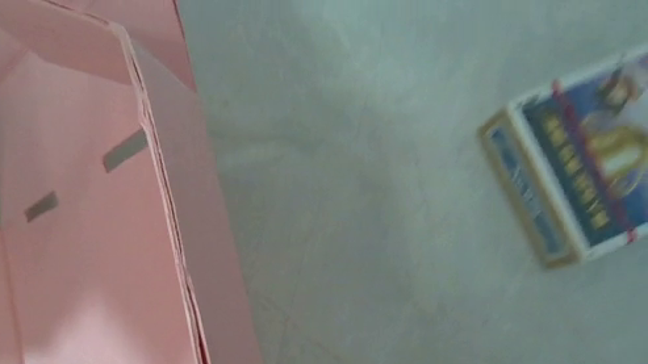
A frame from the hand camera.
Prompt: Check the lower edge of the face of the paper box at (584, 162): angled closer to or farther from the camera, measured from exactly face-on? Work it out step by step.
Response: Normal (right, down, forward): (0.19, -0.32, -0.93)
Result: closer

